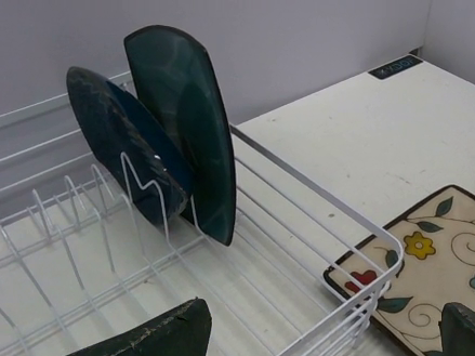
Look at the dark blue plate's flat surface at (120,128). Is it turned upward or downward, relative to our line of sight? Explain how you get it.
Normal (right, down, forward): [-0.79, 0.44, -0.43]
Result: Down.
